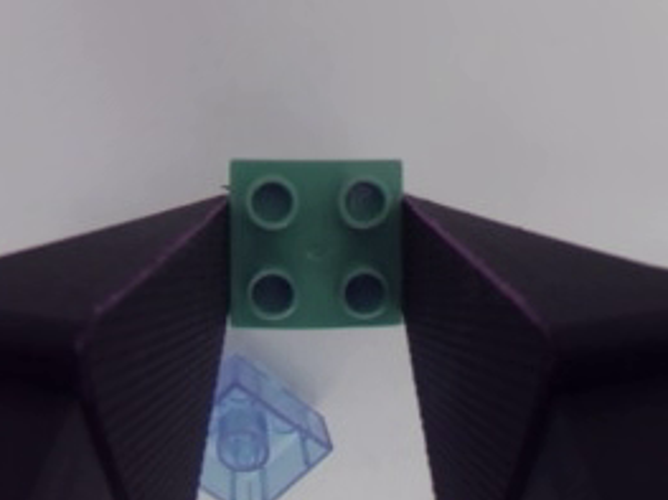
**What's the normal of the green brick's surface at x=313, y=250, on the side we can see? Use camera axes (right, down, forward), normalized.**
(-0.02, 0.22, -0.98)

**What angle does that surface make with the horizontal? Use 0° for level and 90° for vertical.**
10 degrees.

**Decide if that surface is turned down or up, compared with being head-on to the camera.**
Down.

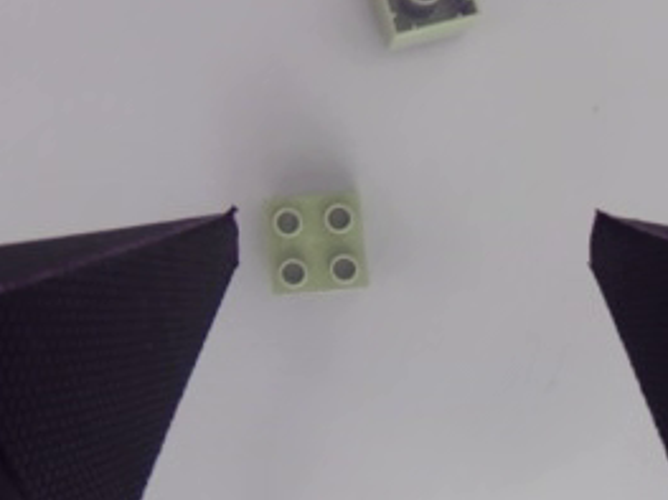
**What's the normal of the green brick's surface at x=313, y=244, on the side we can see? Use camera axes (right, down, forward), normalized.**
(-0.06, 0.05, -1.00)

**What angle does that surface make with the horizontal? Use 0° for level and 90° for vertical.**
4 degrees.

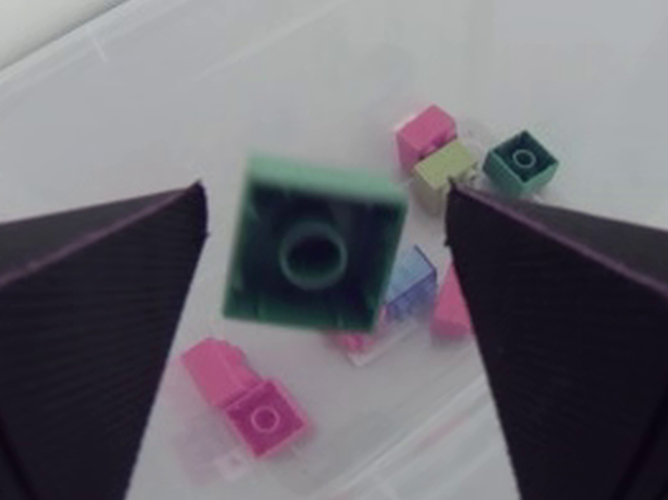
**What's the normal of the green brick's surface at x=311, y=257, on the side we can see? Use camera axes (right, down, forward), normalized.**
(0.09, 0.38, -0.92)

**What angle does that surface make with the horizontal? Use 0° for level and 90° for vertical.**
48 degrees.

